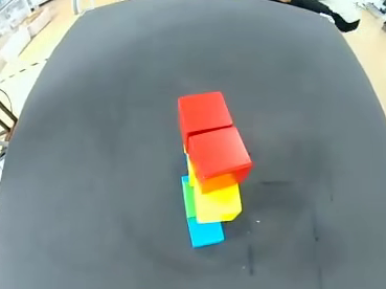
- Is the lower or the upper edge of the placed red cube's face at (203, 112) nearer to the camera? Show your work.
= Normal (right, down, forward): x=-0.02, y=-0.50, z=-0.87
Result: the lower edge
